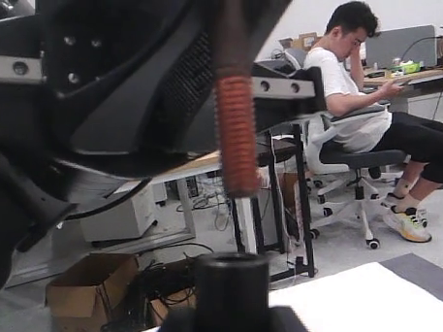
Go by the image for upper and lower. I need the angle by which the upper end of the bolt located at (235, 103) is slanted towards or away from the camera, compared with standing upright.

16° away

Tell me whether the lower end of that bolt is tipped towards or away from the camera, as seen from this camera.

Towards

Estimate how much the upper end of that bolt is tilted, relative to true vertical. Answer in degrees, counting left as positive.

-5

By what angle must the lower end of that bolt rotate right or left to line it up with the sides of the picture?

Turn it 4° left

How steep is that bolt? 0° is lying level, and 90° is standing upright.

73°

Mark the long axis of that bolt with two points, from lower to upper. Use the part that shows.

(240, 197) and (228, 0)

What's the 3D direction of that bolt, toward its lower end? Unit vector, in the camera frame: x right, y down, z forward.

(0.06, 1.00, -0.07)

